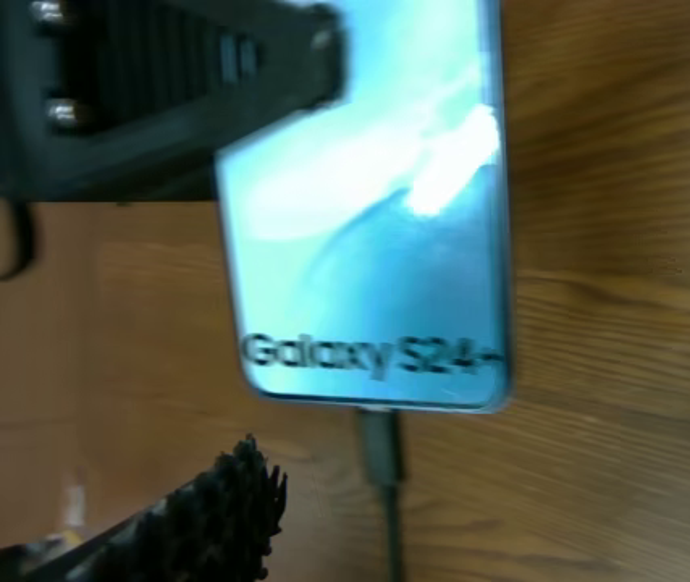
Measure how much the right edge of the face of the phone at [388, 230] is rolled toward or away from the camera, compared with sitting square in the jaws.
15 degrees toward

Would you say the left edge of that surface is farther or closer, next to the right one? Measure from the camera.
Farther

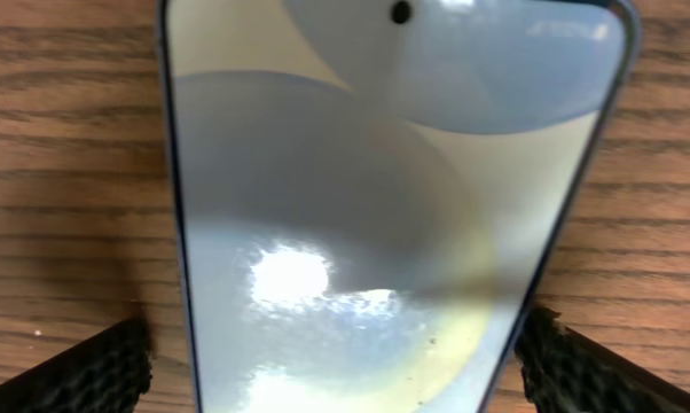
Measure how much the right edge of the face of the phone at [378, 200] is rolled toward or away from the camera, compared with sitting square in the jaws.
0 degrees

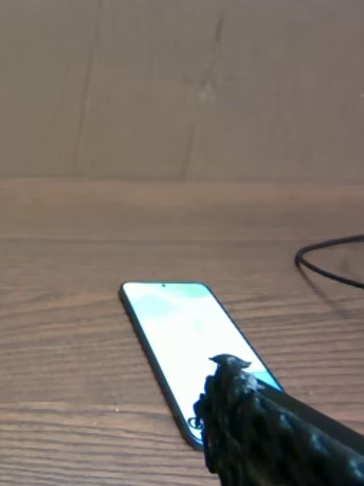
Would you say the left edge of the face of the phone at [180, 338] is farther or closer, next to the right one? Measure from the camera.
Closer

